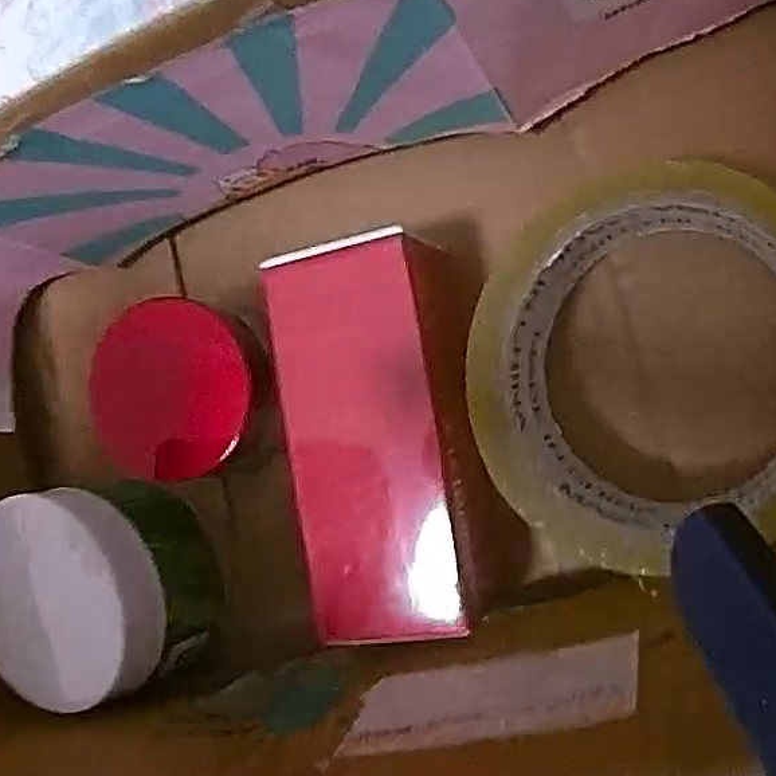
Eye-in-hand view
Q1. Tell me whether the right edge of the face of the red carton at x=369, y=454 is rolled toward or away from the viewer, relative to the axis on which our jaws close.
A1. toward

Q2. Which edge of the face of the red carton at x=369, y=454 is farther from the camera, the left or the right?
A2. left

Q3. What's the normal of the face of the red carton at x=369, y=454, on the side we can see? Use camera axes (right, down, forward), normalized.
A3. [-0.31, 0.00, -0.95]

